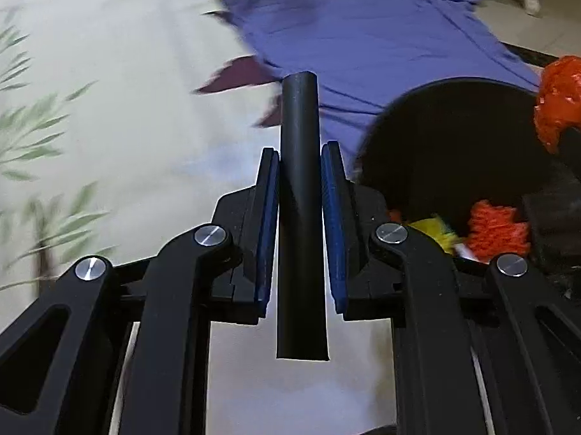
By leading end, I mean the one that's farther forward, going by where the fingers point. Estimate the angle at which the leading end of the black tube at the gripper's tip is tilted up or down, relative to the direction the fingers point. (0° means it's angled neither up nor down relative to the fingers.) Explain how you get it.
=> Ends: upper (299, 72); lower (301, 360)
Axis, lower to upper (right, down, forward): [0.00, -0.97, 0.25]
Fingers: [0.01, -0.62, 0.79]
Result: 38° up.
